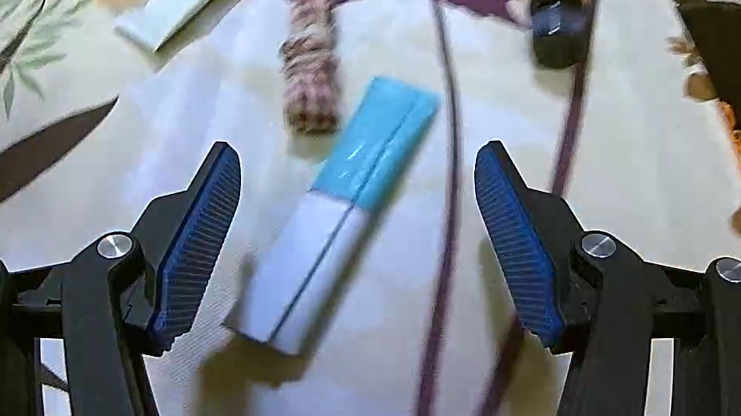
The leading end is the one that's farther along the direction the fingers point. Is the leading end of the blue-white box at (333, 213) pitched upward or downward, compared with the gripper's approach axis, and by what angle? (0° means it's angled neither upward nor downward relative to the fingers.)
30° up
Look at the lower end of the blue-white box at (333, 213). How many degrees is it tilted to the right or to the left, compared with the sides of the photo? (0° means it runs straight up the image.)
30° left
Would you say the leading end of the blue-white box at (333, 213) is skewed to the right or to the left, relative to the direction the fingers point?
Right
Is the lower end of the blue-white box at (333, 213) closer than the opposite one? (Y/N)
Y
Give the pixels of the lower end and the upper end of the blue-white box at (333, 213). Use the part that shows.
(256, 342) and (407, 80)
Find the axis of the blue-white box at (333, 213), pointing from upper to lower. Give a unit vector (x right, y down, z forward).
x=-0.42, y=0.82, z=-0.38
